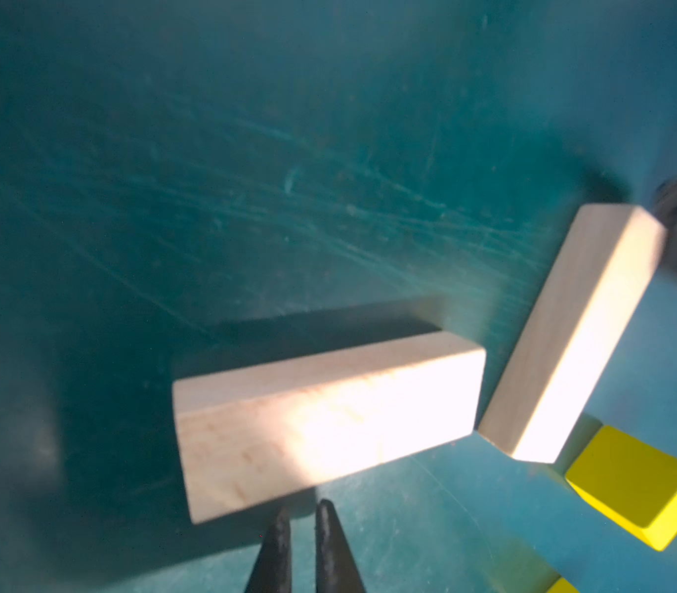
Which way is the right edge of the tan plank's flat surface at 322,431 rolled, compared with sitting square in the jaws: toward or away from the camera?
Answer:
away
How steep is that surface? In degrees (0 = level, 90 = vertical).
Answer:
1 degree
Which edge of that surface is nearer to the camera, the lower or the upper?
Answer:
upper
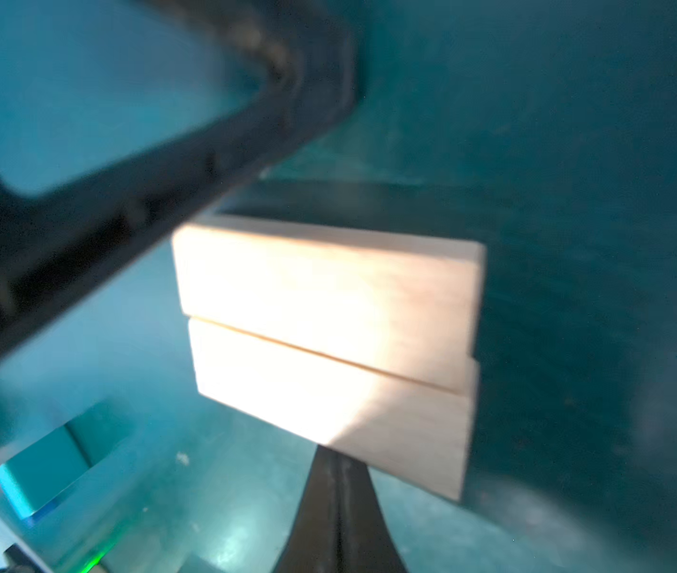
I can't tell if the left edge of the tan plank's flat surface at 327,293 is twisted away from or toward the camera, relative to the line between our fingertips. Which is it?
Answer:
away
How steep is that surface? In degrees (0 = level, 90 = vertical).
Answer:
2 degrees
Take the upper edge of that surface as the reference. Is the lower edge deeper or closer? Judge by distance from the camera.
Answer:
deeper
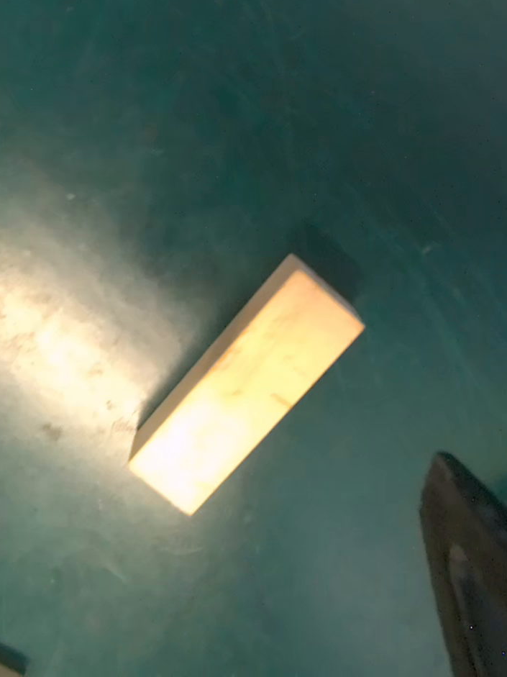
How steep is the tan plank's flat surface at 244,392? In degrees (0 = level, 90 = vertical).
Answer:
1 degree
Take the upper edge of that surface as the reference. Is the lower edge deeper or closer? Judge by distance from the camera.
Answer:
deeper
